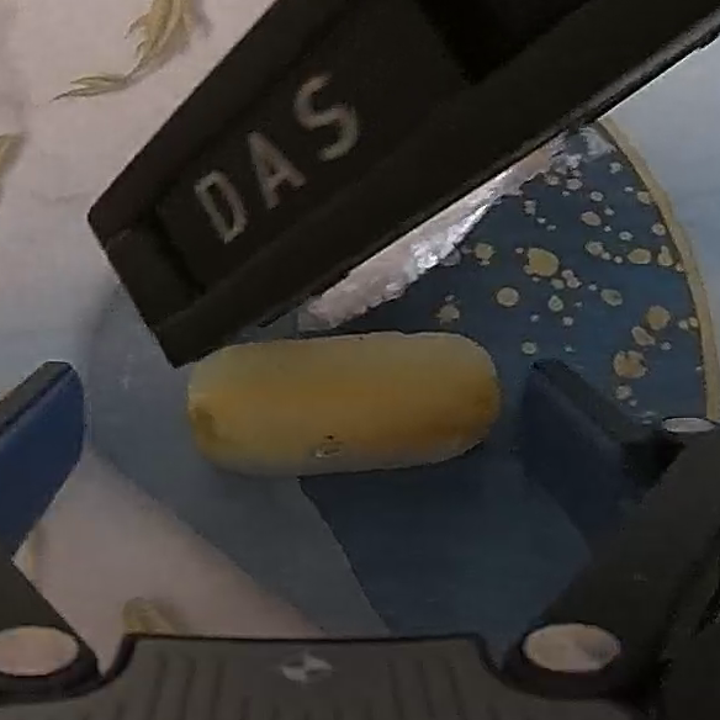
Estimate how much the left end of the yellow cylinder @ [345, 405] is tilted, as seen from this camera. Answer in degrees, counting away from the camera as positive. -1
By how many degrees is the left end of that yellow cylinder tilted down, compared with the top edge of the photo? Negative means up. 6
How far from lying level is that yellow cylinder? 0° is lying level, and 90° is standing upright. 1°
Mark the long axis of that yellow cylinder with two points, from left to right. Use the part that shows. [186, 418] and [503, 387]
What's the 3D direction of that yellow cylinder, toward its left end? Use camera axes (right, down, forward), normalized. x=-0.99, y=0.10, z=-0.03
